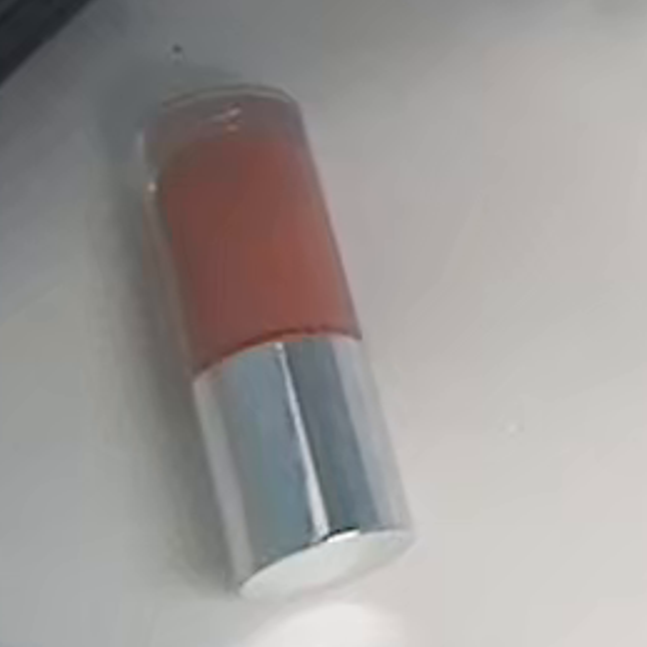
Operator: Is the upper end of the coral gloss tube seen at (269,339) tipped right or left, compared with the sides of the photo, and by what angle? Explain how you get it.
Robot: Ends: upper (209,90); lower (330,586)
Result: left by 14 degrees
